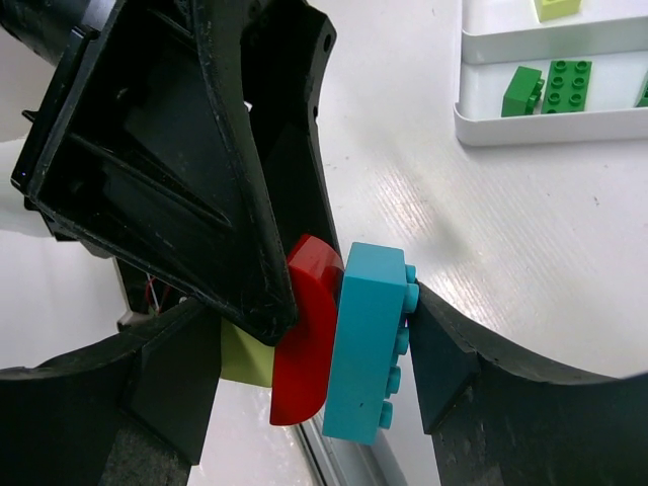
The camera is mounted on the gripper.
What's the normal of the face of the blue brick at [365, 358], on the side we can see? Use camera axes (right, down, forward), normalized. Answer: [-0.16, 0.19, -0.97]
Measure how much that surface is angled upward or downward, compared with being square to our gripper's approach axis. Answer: 39 degrees up
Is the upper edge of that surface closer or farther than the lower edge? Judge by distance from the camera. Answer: Closer
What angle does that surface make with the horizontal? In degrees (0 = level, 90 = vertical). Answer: 29 degrees
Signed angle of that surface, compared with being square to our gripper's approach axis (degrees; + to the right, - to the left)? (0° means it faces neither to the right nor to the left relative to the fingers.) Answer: -10
